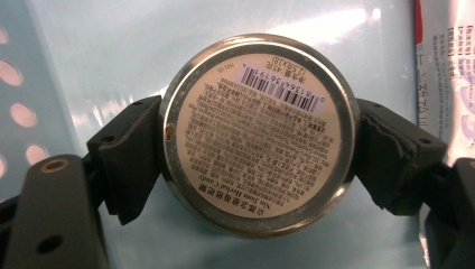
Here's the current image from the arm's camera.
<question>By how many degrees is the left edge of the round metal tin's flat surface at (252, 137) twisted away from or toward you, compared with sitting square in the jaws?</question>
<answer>1° away.</answer>
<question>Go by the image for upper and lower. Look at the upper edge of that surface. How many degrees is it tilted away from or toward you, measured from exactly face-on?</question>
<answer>4° toward.</answer>
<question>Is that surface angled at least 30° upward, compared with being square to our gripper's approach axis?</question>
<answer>No.</answer>
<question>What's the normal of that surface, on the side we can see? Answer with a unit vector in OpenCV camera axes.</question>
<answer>(-0.02, 0.07, -1.00)</answer>
